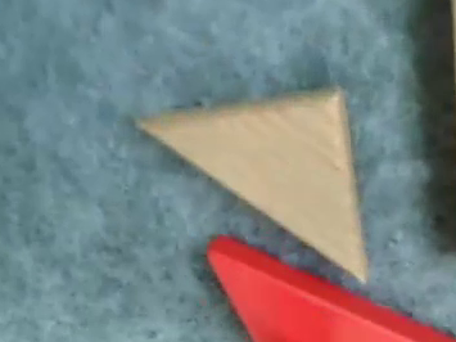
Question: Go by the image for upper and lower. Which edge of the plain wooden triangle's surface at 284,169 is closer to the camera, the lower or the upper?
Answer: Upper.

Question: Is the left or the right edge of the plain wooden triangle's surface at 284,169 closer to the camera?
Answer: Right.

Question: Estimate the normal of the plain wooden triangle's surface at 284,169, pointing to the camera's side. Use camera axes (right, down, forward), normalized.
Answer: x=-0.27, y=0.33, z=-0.91

